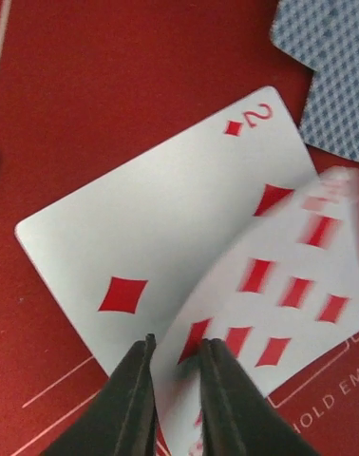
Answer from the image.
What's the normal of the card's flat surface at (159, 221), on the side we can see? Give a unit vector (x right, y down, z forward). [0.27, 0.07, -0.96]
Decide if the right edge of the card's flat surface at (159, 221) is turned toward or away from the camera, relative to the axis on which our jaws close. Away
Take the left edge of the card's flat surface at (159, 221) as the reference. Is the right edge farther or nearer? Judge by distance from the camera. Farther
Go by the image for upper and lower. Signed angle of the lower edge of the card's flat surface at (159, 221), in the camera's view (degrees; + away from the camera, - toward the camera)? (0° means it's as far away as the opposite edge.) 3
